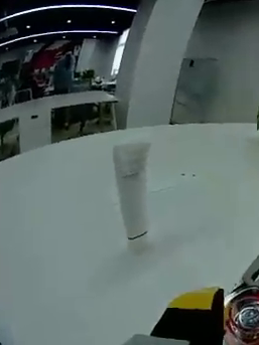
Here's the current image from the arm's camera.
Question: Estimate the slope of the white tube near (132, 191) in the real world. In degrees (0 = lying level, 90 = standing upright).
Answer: 83 degrees

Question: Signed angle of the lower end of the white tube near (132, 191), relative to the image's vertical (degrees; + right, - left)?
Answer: 5

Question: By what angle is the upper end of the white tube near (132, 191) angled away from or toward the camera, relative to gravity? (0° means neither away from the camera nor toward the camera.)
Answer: Away from the camera by 7 degrees

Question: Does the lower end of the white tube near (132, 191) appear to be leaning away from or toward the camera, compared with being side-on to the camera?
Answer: Away from the camera

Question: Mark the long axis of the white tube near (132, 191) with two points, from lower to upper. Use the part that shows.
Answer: (138, 238) and (130, 143)

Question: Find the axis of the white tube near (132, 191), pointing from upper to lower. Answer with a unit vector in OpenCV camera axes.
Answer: [0.06, 0.95, 0.32]

